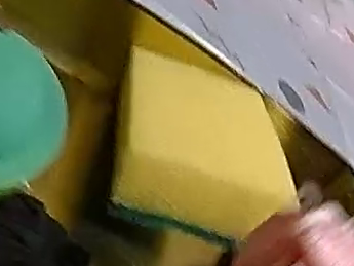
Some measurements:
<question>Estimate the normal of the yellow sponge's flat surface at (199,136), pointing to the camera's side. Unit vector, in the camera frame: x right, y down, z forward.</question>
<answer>[0.31, -0.76, -0.57]</answer>
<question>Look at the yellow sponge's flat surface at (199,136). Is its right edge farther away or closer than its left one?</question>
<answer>farther away</answer>
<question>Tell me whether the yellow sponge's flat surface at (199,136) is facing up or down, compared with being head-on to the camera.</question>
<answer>up</answer>
